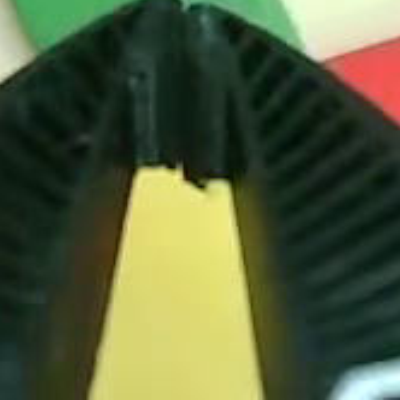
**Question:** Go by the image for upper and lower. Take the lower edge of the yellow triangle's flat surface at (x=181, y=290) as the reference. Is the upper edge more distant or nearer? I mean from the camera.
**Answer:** nearer

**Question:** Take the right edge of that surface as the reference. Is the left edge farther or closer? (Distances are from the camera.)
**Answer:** farther

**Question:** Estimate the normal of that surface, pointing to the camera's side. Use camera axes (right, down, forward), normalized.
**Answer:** [-0.15, 0.41, -0.90]

